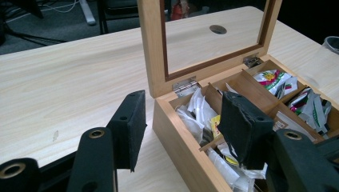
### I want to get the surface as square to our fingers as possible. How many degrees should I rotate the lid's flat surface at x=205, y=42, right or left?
Turn it left by 30°.

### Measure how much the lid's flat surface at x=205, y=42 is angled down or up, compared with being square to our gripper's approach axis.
Down by 5°.

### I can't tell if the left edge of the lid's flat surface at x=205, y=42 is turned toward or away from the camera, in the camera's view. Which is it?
Toward.

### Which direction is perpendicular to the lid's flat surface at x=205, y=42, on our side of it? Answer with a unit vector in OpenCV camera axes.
x=0.50, y=0.33, z=-0.80

